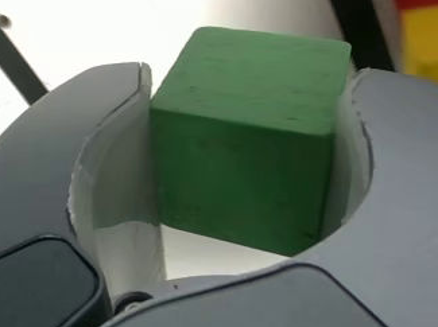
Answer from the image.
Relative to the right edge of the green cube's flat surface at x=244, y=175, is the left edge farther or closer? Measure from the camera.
farther
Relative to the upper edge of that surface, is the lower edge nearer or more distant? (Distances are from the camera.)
more distant
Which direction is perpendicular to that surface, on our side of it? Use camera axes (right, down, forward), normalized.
x=-0.24, y=0.57, z=-0.78
